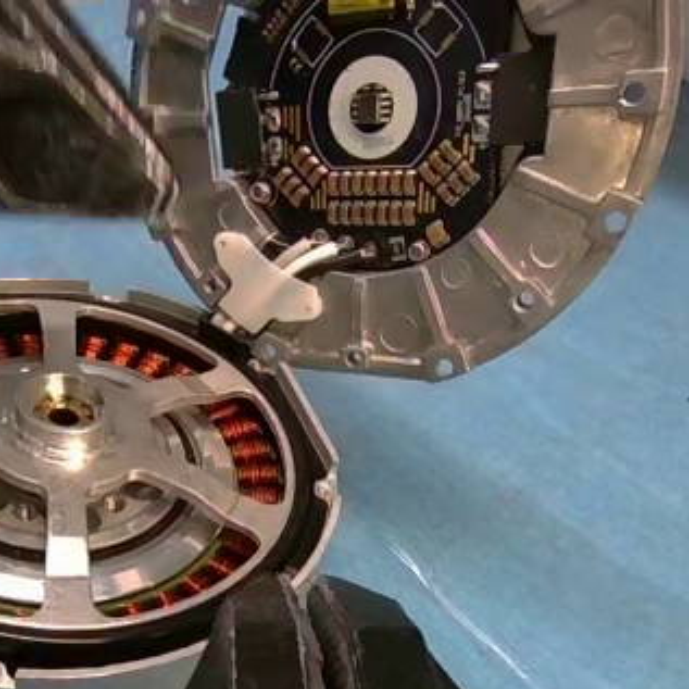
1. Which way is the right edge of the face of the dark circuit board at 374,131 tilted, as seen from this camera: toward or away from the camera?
Toward.
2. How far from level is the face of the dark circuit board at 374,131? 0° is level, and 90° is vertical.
77°.
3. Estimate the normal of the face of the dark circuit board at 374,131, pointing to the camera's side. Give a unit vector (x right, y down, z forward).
x=-0.32, y=0.22, z=-0.92
